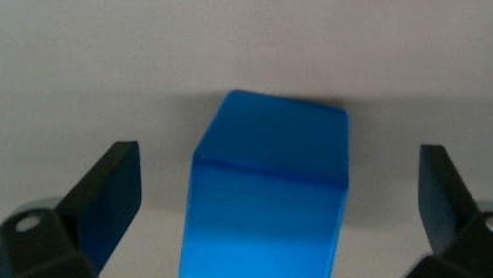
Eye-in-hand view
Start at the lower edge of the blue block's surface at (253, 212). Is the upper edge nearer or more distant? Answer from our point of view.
nearer
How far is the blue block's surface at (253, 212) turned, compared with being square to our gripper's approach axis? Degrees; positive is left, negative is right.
3
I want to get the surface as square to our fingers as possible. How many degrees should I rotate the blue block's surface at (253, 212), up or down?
turn it up by 1°
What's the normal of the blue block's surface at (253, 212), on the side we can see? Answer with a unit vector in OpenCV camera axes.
[-0.18, 0.43, -0.88]
